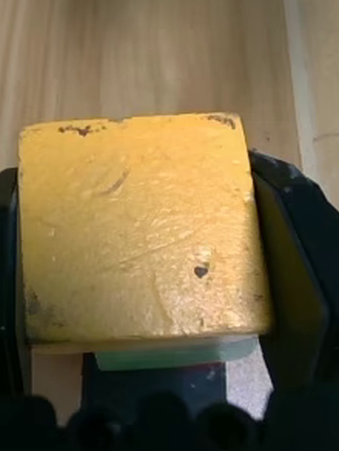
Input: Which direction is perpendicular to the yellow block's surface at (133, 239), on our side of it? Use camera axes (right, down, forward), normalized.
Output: x=0.09, y=-0.28, z=-0.95
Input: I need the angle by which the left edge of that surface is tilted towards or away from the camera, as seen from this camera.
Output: Towards by 2 degrees.
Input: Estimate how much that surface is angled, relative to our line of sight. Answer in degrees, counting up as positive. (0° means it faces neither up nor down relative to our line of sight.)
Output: 15
